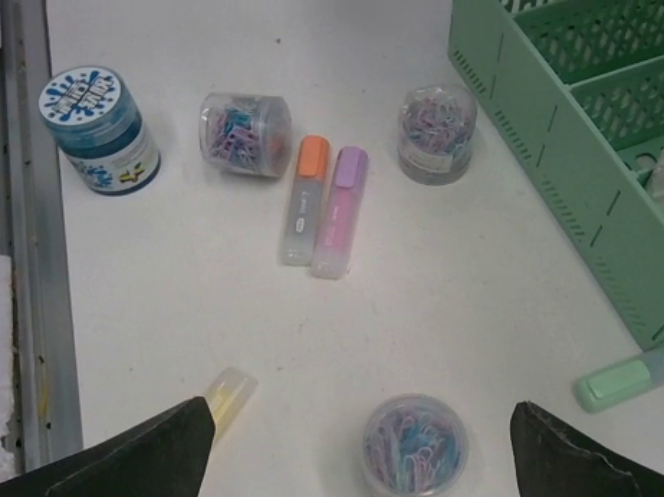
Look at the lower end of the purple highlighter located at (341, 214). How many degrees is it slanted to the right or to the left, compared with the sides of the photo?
13° to the left
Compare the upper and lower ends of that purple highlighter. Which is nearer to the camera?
the lower end
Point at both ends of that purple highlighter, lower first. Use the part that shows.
(326, 278) and (357, 147)
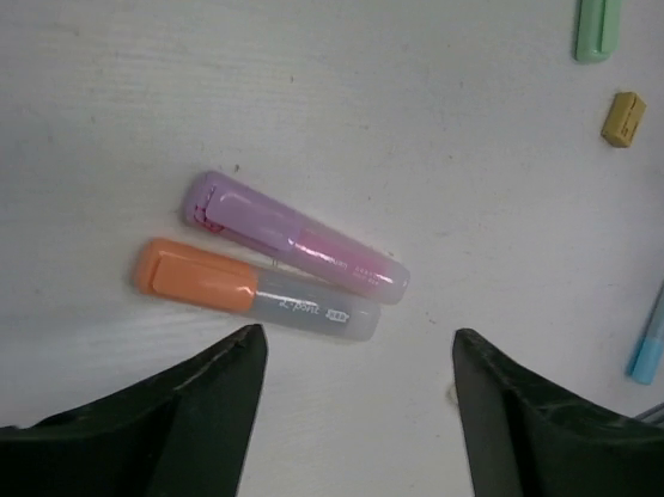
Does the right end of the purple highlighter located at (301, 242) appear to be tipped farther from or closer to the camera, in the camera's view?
farther from the camera
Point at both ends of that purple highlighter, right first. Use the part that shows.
(404, 291) and (190, 188)
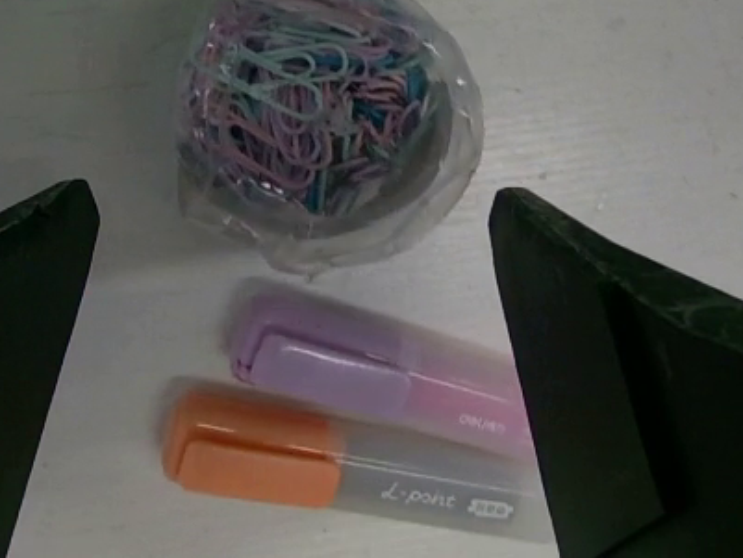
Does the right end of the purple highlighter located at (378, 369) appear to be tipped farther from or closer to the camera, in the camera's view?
farther from the camera
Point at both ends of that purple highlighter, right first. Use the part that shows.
(543, 419) and (224, 321)
